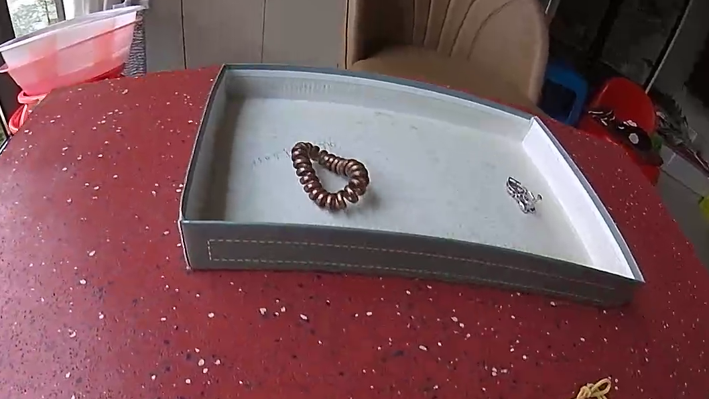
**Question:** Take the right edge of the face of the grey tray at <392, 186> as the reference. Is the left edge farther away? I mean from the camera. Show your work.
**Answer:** Normal (right, down, forward): x=0.20, y=-0.77, z=-0.61
Result: No

